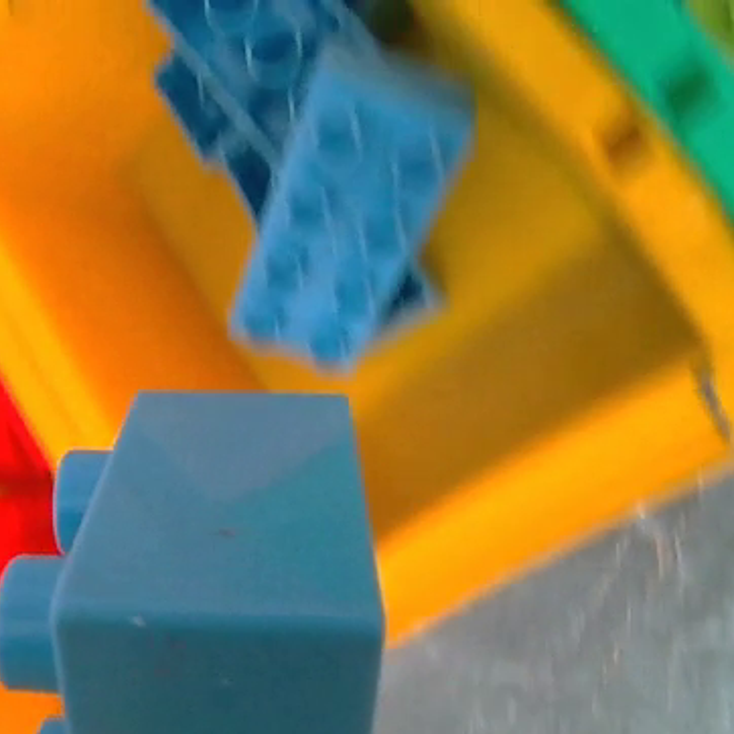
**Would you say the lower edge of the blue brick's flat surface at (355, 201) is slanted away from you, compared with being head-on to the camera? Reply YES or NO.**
YES

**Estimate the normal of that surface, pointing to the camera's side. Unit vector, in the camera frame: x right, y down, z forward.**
x=-0.18, y=0.57, z=-0.80

